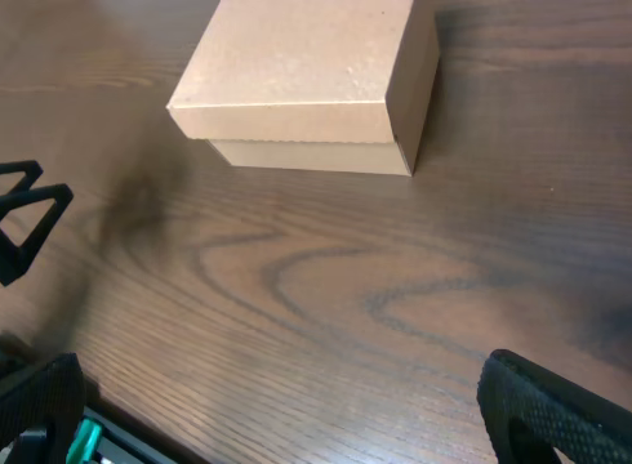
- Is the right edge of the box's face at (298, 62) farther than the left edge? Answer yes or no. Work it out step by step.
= Normal (right, down, forward): (-0.33, -0.41, -0.85)
Result: No.
